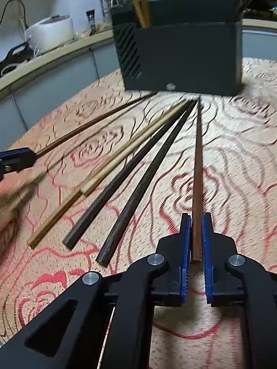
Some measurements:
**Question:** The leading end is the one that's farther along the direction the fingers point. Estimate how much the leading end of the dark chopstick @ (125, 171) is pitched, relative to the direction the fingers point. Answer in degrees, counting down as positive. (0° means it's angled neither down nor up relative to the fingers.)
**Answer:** -28

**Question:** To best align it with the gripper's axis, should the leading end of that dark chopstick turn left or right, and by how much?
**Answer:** Turn it 24° left.

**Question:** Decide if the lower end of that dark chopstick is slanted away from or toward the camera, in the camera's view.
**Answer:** Toward.

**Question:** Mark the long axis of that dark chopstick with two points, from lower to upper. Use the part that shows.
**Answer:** (66, 246) and (192, 101)

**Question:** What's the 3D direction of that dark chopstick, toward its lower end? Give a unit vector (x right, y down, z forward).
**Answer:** [-0.53, 0.68, -0.51]

